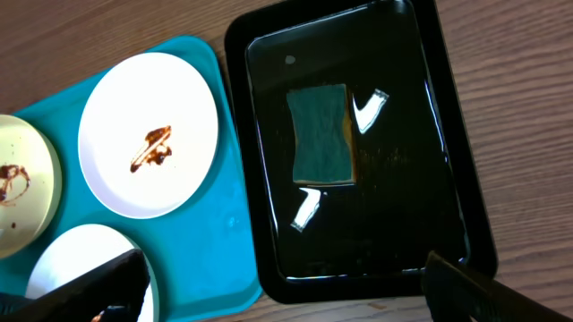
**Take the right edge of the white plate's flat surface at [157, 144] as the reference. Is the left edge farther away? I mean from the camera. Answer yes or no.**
yes

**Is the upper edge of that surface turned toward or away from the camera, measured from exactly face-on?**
away from the camera

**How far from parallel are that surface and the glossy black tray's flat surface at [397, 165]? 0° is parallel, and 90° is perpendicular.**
1°

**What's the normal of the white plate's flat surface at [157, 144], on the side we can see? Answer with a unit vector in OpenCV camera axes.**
x=-0.26, y=-0.08, z=-0.96

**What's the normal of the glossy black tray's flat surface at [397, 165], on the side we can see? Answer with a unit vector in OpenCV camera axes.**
x=-0.26, y=-0.06, z=-0.96

